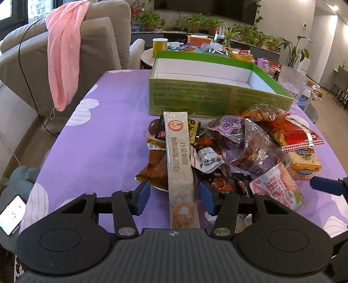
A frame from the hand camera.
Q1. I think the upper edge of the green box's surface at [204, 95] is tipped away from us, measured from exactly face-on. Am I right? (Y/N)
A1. N

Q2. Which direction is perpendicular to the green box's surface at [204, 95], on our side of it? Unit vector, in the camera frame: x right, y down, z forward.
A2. (0.02, 0.70, -0.71)

